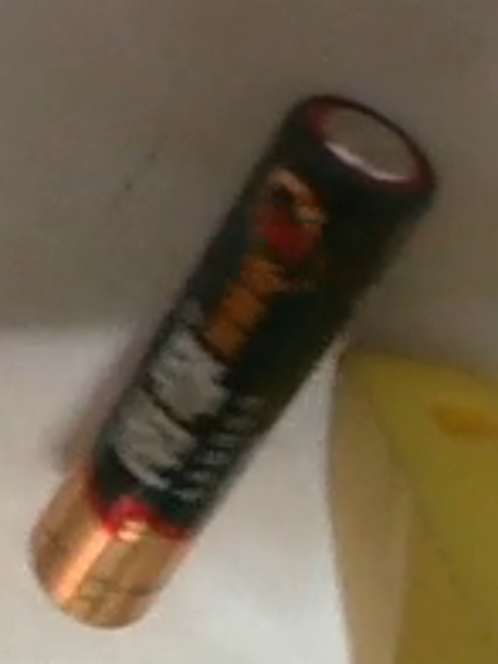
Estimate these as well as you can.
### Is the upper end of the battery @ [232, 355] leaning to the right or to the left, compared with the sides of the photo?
right

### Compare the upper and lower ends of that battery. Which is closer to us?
upper

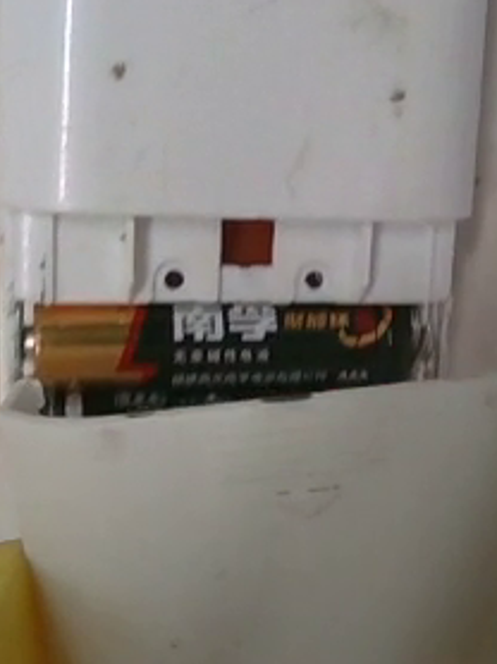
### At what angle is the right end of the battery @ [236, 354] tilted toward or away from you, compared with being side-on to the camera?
8° away

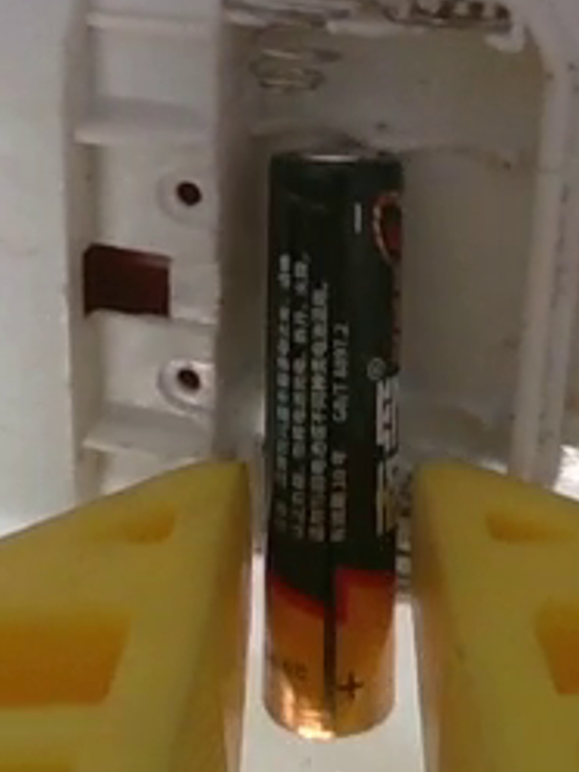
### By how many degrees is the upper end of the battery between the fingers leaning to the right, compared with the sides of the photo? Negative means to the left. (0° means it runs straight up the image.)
1

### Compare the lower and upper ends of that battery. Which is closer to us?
upper

